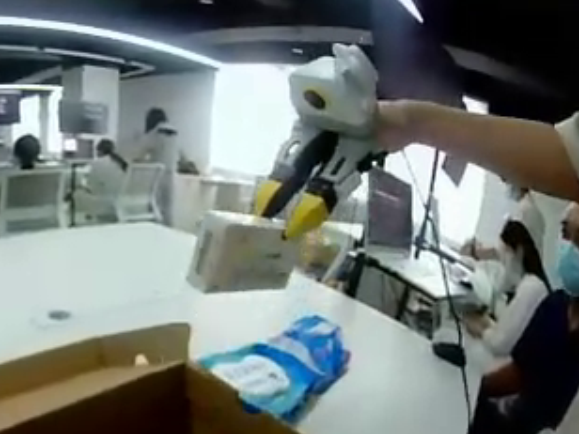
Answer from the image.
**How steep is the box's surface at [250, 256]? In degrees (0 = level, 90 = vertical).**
83°.

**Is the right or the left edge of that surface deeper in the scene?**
Right.

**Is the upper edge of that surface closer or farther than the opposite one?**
Closer.

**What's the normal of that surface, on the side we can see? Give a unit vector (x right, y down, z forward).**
(0.76, 0.35, -0.55)

